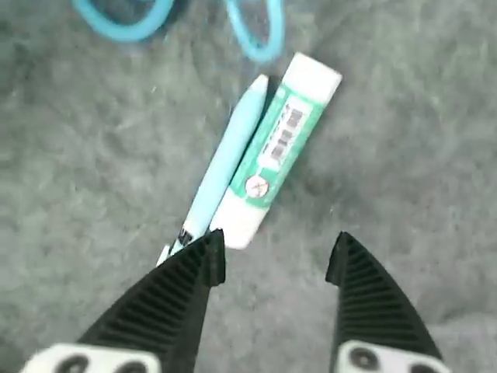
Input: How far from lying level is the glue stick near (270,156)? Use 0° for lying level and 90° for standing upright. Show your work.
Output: Ends: upper (318,62); lower (224,245)
Axis, lower to upper (right, down, forward): x=0.43, y=-0.85, z=-0.31
Up: x=0.00, y=0.36, z=-0.93
Result: 1°.
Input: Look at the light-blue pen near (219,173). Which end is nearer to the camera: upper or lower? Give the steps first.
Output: Ends: lower (172,272); upper (265,75)
Axis, upper to lower (right, down, forward): x=-0.43, y=0.85, z=0.31
Result: Upper.
